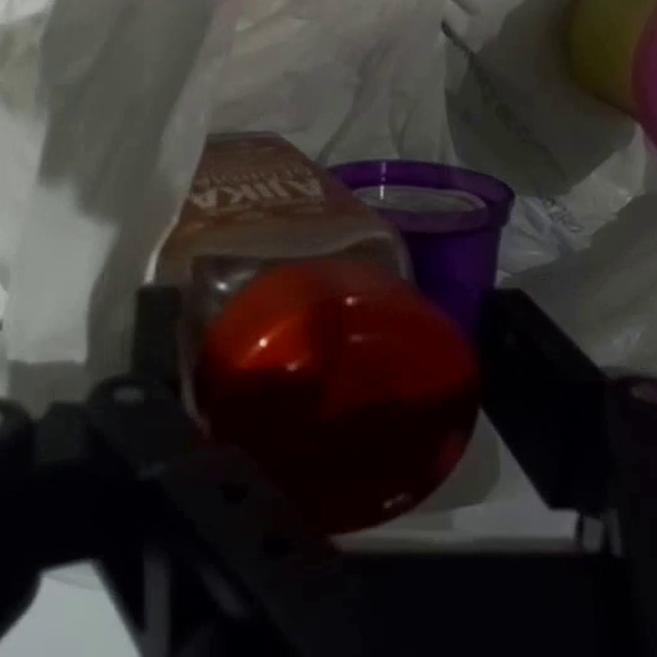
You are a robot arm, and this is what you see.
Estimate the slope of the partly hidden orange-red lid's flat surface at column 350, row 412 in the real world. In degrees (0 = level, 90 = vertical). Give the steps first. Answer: Normal (right, down, forward): [0.24, 0.34, -0.91]
Up: [0.15, 0.44, -0.89]
Result: 8 degrees.
